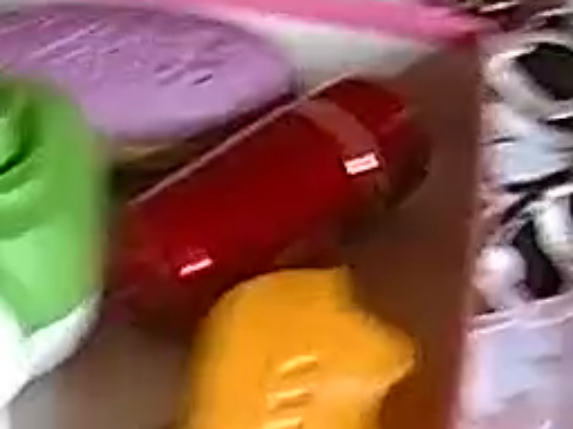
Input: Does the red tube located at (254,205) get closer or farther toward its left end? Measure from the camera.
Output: Closer
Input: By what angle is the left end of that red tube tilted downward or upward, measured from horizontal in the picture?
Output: 31 deg down
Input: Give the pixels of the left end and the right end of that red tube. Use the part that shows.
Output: (92,301) and (414,110)
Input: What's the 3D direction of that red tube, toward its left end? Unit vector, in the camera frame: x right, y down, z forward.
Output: x=-0.70, y=0.43, z=-0.57
